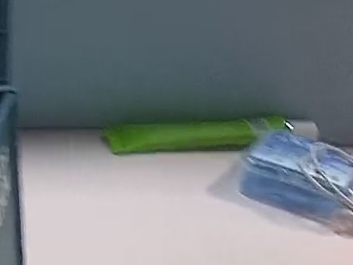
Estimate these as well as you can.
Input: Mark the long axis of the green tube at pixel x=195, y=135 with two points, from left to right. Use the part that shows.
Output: x=105, y=145 and x=286, y=130
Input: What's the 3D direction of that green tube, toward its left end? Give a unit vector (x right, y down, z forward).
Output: (-0.95, 0.10, -0.29)
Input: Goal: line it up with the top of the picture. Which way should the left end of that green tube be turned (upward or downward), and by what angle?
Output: Turn it 5 degrees up
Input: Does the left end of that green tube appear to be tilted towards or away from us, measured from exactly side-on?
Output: Towards
